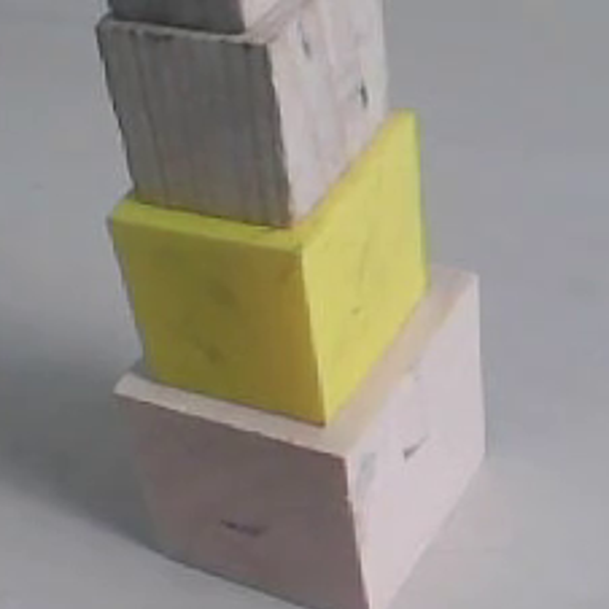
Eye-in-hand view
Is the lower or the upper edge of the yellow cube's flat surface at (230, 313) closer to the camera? Upper.
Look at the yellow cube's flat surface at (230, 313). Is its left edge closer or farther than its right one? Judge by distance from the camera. Farther.
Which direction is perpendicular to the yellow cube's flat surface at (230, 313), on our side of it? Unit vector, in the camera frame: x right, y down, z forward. x=-0.47, y=0.59, z=-0.66
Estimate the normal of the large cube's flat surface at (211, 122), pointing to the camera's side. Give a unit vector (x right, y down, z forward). x=-0.44, y=0.59, z=-0.68
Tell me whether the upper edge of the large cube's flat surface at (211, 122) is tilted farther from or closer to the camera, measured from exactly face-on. Closer.
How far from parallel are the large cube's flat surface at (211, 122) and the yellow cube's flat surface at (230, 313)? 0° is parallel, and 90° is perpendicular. 2 degrees.
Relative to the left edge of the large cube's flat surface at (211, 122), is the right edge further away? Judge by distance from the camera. No.
